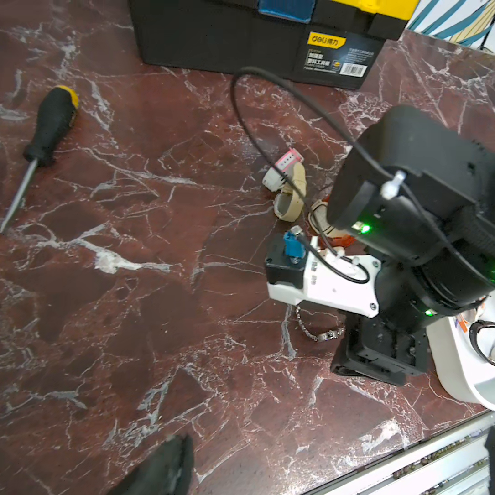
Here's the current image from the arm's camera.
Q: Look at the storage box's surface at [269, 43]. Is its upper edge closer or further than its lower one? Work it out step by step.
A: Normal (right, down, forward): [0.18, 0.94, -0.29]
Result: Closer
